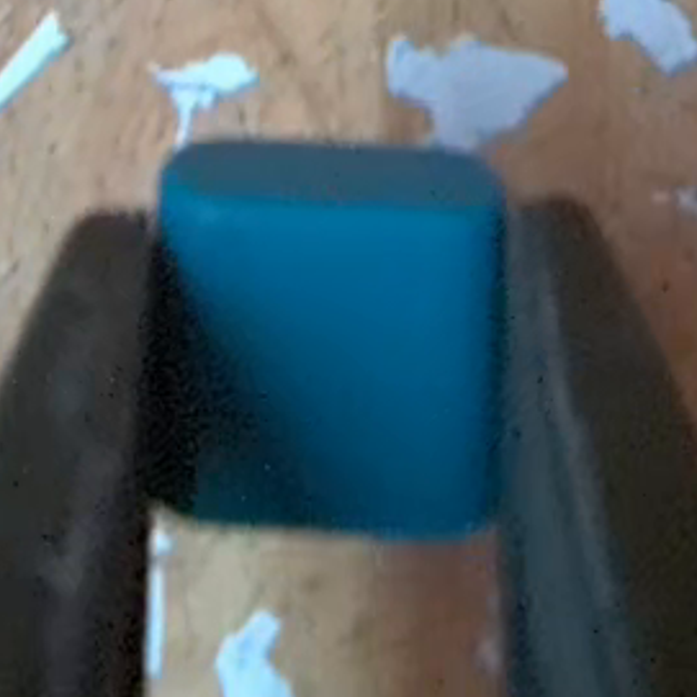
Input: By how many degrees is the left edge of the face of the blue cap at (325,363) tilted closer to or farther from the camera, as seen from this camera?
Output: 11 degrees closer
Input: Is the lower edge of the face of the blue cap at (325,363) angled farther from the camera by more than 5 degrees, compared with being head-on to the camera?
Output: yes
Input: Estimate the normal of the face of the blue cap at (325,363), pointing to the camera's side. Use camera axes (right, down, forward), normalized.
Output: [0.19, 0.40, -0.90]
